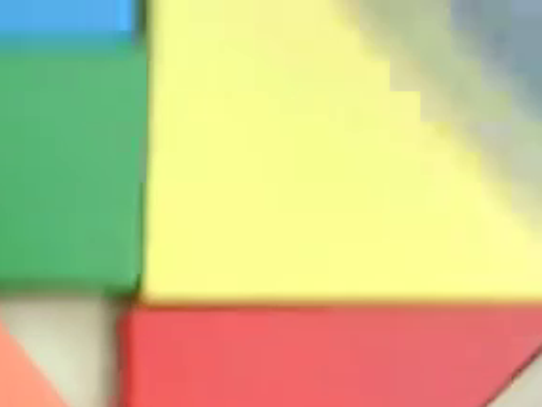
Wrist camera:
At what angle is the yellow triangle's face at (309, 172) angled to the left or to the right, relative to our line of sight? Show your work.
Normal (right, down, forward): x=0.34, y=-0.21, z=-0.92
Result: right by 23 degrees
